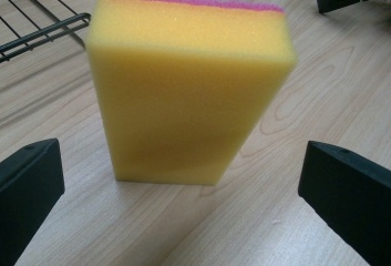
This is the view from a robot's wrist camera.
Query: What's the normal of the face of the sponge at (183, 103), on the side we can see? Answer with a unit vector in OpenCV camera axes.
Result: x=0.04, y=0.83, z=-0.56
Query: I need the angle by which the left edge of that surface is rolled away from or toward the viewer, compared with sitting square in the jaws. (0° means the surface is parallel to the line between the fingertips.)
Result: 3 deg away
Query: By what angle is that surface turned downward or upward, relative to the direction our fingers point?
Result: 38 deg down
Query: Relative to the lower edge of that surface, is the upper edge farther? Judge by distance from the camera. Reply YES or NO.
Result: NO
